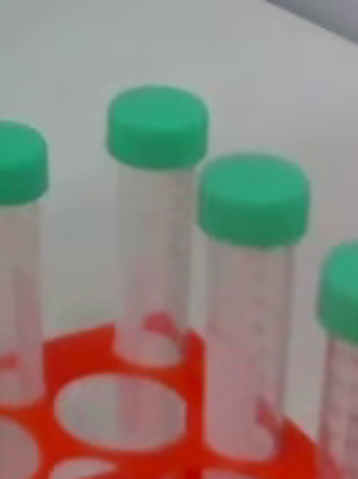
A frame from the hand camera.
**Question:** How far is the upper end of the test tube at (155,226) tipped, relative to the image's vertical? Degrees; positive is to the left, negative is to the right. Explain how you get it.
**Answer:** Ends: upper (157,87); lower (153,367)
Result: -1

